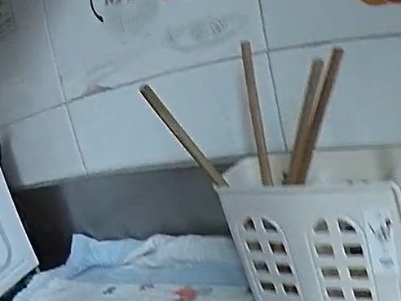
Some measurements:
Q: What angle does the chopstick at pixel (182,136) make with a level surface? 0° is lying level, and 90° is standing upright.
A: 67 deg.
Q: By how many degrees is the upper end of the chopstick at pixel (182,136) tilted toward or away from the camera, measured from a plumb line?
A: 6 deg toward.
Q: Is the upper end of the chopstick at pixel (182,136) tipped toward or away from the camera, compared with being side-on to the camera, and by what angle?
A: 16 deg toward.
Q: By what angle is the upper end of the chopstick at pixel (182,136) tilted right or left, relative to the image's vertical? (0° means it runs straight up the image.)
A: 39 deg left.
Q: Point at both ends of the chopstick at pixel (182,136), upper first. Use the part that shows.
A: (141,85) and (224,187)
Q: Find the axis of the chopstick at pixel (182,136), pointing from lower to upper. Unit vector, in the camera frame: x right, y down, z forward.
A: x=-0.61, y=-0.73, z=-0.32
